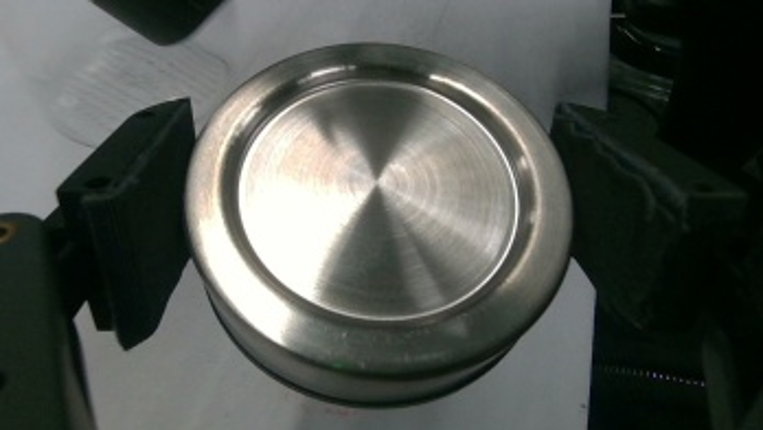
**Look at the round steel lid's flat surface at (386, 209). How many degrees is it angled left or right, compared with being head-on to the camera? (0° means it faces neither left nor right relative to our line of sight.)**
6° right

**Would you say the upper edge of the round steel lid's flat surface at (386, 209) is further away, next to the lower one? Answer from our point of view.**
yes

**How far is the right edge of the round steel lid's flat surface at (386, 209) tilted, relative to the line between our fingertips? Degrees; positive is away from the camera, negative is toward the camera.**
0

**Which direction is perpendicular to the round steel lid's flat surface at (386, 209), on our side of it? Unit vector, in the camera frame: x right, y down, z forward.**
[0.08, -0.45, -0.89]

